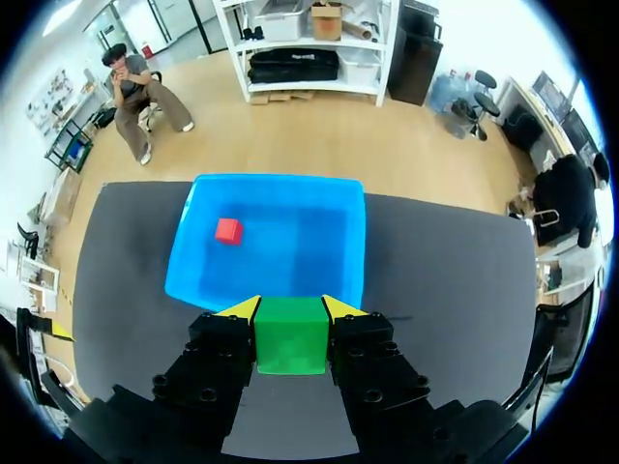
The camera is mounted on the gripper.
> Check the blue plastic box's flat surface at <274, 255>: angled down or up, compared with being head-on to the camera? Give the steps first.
Normal (right, down, forward): (-0.03, -0.30, -0.95)
Result: Up
